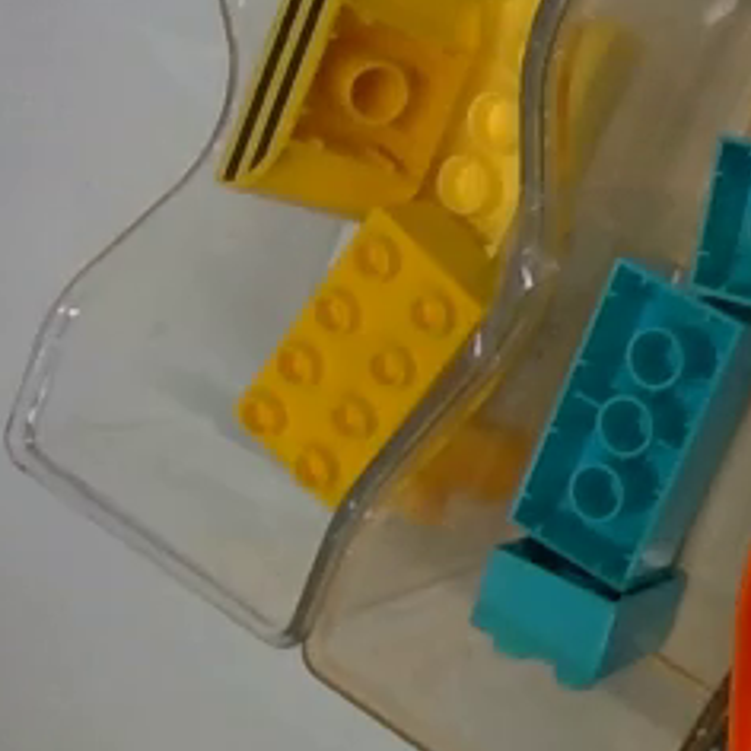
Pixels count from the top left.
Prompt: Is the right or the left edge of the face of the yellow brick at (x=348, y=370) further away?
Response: the left edge

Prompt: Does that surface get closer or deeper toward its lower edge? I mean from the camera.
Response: deeper

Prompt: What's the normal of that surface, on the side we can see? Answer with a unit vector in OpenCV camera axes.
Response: [-0.58, 0.18, -0.79]

